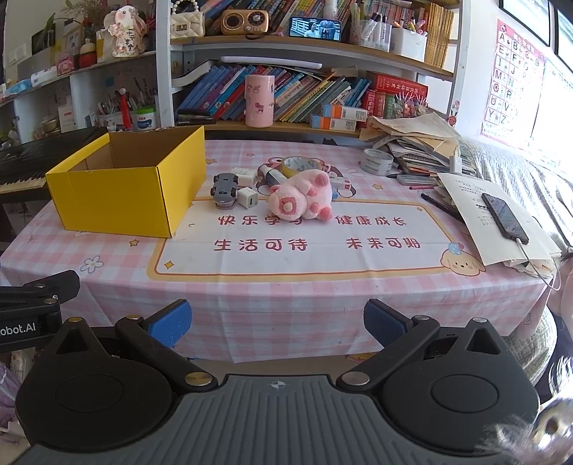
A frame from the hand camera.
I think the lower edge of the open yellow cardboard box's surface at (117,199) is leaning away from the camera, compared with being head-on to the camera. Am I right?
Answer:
yes
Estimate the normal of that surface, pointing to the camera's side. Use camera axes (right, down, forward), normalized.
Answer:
x=-0.01, y=0.60, z=-0.80
